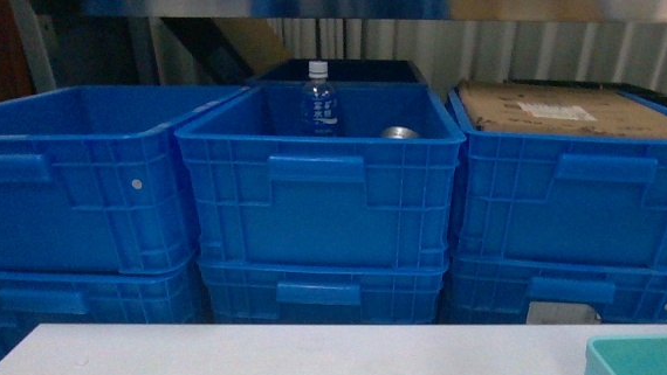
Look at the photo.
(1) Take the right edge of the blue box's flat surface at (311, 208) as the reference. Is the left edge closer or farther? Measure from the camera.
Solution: Farther.
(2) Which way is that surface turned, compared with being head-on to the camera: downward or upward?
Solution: Downward.
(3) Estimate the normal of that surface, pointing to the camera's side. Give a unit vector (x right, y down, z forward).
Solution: [-0.09, 0.36, -0.93]
